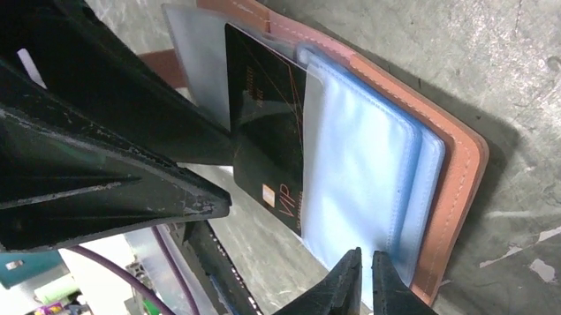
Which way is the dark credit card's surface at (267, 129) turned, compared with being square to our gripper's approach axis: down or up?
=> up
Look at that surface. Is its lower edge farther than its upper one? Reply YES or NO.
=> YES
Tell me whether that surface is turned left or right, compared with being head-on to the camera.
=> left
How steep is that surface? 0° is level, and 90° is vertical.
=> 4 degrees
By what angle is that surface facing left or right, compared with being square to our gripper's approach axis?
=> left by 40 degrees
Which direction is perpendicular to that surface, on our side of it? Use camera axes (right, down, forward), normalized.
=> x=-0.79, y=0.35, z=-0.51
